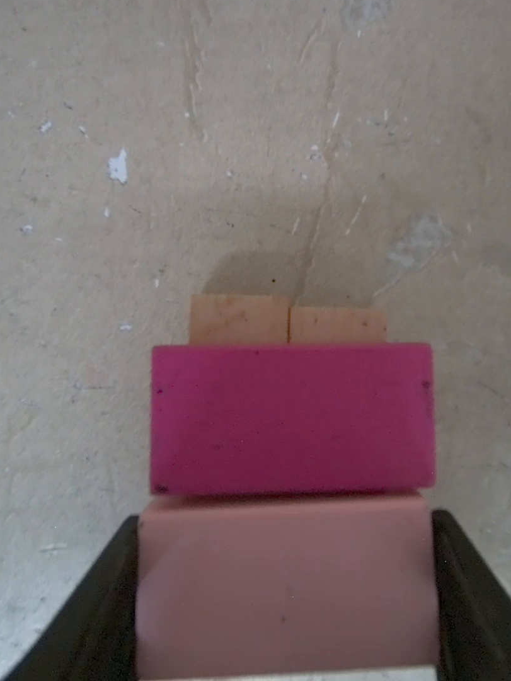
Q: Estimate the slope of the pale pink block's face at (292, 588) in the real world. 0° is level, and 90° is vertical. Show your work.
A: Normal (right, down, forward): [0.00, -0.16, -0.99]
Up: [0.00, 0.02, -1.00]
Result: 10°
